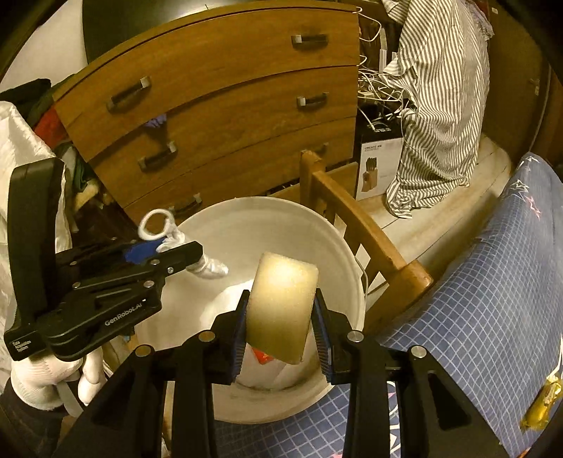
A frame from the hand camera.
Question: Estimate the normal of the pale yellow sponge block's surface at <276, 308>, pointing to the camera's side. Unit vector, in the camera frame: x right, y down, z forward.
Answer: (-0.06, -0.32, -0.94)

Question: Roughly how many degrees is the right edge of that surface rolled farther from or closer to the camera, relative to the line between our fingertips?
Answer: 4° closer to the camera.

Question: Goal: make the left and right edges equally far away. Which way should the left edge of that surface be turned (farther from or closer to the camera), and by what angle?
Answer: Turn it 5° closer to the camera.

